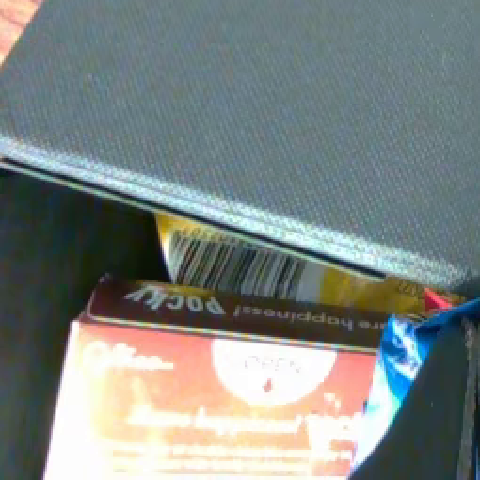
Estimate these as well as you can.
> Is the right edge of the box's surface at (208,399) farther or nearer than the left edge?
Nearer
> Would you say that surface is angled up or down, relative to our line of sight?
Down
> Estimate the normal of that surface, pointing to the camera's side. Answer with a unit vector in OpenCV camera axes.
(-0.17, 0.20, -0.97)
